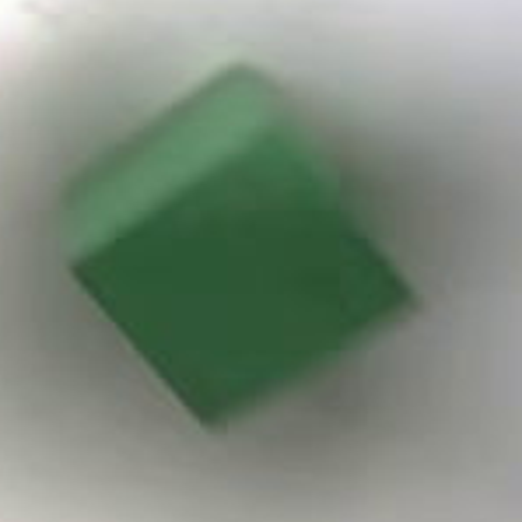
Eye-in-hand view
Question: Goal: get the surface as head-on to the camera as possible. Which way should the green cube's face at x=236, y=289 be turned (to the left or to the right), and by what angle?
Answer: Turn it left by 8°.

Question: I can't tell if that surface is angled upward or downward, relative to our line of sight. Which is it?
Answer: Down.

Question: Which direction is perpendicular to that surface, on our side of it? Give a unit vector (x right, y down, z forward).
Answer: [0.14, 0.33, -0.93]

